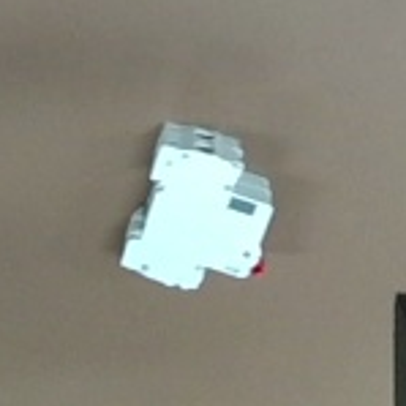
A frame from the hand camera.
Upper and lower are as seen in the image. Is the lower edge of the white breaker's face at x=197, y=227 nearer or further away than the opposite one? further away
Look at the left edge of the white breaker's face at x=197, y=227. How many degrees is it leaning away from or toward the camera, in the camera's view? 1 degree away
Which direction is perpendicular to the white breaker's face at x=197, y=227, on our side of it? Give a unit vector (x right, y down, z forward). (-0.01, 0.41, -0.91)
